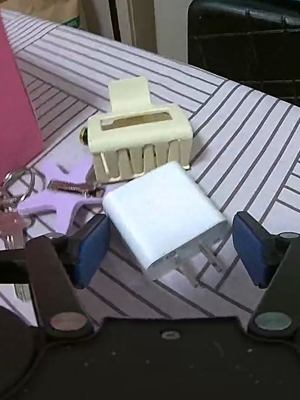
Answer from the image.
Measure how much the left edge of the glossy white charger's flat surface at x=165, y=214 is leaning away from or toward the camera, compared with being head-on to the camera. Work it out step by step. Normal (right, down, forward): x=-0.08, y=-0.52, z=-0.85
Result: 3° away.
